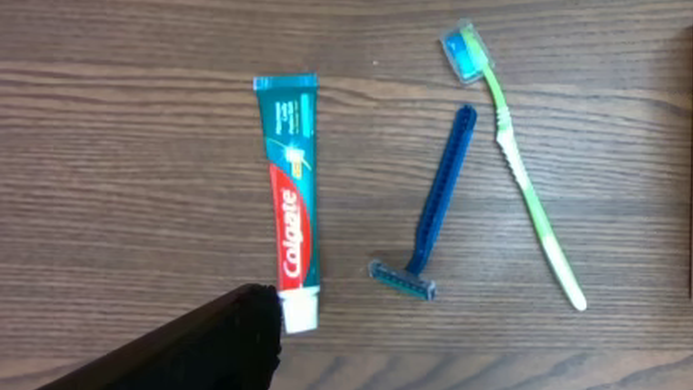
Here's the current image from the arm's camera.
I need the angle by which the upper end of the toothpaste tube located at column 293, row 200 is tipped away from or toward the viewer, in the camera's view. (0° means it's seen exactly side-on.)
11° away
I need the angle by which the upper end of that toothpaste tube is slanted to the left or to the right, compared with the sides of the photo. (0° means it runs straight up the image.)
4° left
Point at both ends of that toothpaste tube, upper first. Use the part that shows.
column 285, row 74 and column 303, row 331
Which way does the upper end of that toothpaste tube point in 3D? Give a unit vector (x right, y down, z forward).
x=-0.11, y=-0.98, z=0.19
